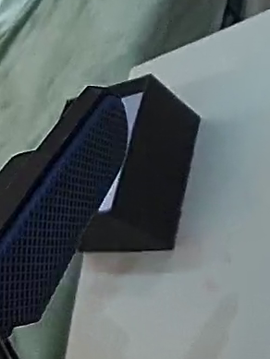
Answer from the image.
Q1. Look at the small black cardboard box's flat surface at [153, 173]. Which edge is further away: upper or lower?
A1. Upper

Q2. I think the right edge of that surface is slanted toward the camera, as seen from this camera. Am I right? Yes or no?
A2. No

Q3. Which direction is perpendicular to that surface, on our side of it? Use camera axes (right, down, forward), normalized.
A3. x=0.69, y=-0.13, z=-0.71

